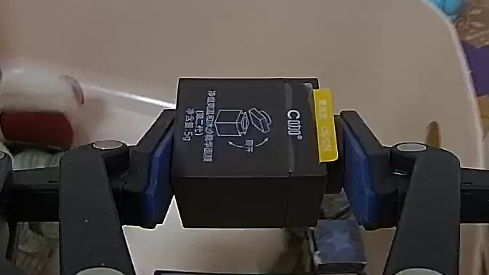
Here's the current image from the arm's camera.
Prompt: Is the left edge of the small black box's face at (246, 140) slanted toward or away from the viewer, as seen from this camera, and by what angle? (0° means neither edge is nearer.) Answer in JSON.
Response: {"direction": "toward", "degrees": 1}

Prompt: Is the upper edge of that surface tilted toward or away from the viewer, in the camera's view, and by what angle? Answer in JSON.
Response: {"direction": "away", "degrees": 31}

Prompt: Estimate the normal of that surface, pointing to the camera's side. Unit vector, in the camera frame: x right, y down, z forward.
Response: [0.01, -0.53, -0.85]

